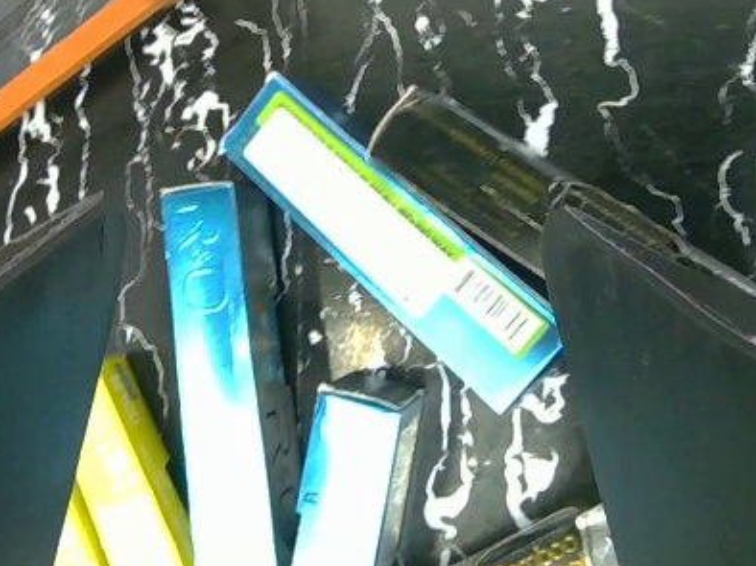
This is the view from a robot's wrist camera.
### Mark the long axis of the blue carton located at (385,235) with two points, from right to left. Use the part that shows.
(535,376) and (245,103)

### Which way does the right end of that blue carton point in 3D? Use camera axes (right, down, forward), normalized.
(0.70, 0.68, -0.22)

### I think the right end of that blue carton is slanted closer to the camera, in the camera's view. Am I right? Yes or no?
Yes.

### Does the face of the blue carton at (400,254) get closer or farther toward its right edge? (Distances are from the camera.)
Closer.

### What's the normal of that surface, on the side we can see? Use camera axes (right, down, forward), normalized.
(-0.33, 0.04, -0.94)

